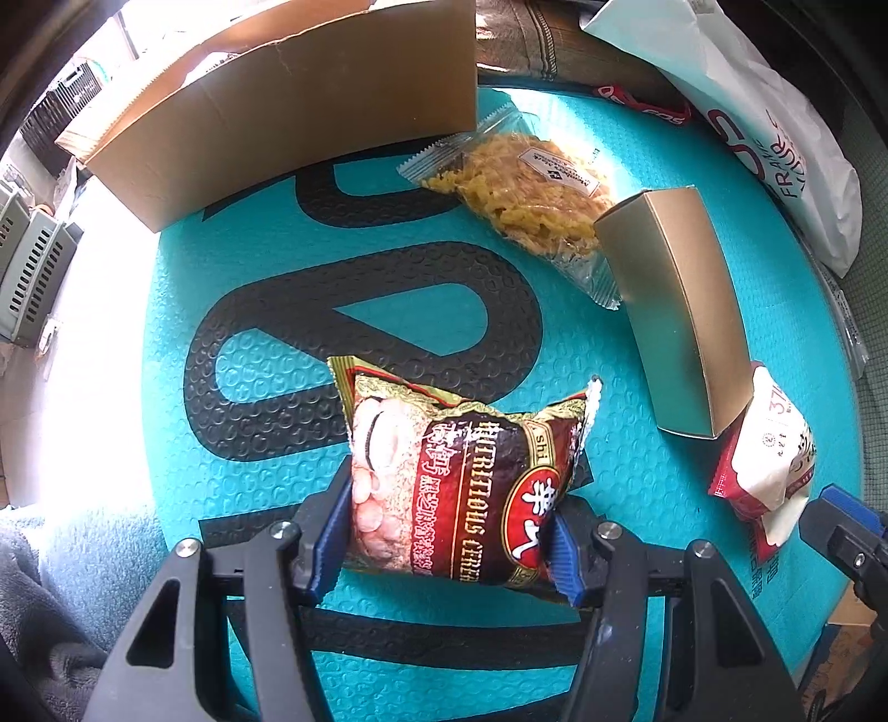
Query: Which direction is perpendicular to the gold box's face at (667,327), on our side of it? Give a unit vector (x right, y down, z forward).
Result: (-0.91, 0.35, -0.24)
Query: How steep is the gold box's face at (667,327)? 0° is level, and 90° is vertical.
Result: 86 deg
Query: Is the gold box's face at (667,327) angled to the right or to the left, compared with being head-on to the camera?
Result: left
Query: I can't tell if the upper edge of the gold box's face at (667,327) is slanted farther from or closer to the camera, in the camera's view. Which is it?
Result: closer
